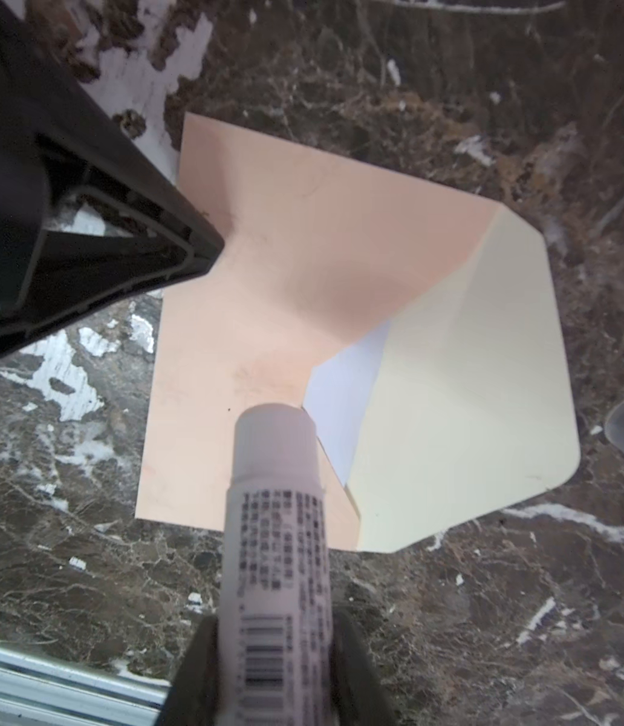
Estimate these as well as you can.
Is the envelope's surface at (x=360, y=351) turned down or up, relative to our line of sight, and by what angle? 24° down
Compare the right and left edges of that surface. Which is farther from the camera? right
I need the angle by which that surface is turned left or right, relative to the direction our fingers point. 0°
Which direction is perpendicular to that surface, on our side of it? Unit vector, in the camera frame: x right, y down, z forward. x=0.11, y=0.42, z=-0.90
